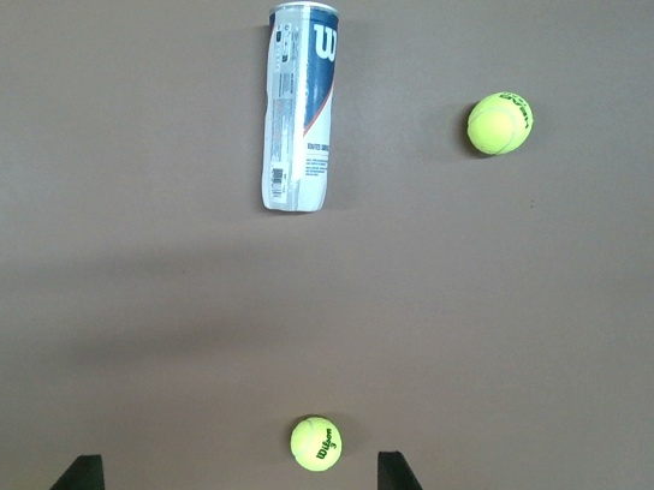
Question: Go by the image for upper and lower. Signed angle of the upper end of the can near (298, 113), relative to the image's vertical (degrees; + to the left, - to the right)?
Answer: -5

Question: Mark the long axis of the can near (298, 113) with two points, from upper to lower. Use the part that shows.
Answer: (307, 1) and (290, 211)

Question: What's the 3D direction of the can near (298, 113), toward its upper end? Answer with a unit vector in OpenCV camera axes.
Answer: [0.09, -0.99, -0.14]

